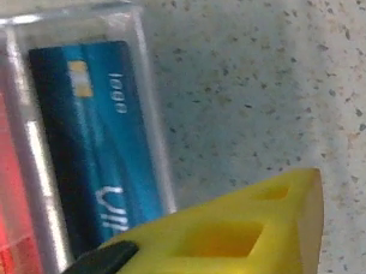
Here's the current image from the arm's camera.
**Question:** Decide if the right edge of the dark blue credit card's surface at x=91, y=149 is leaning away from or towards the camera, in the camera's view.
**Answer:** towards

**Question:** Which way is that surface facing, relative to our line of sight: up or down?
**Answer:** down

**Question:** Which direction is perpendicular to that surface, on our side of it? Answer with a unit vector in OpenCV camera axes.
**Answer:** x=-0.56, y=0.32, z=-0.77

